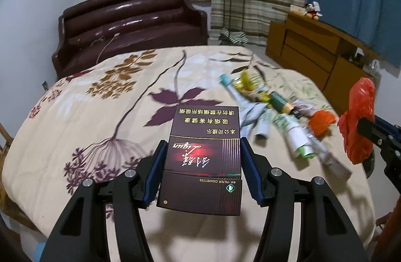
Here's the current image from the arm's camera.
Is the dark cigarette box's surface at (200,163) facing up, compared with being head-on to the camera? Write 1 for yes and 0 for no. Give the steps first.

Normal (right, down, forward): [-0.04, -0.50, -0.86]
Result: 1

